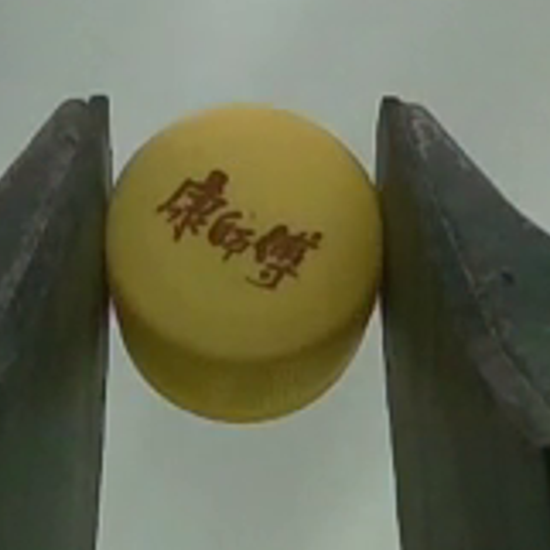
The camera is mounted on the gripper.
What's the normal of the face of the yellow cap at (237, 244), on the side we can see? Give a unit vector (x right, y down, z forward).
x=0.03, y=-0.35, z=-0.94

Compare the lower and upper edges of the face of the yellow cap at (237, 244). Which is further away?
Upper

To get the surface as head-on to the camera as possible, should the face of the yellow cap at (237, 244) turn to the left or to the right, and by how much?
0°

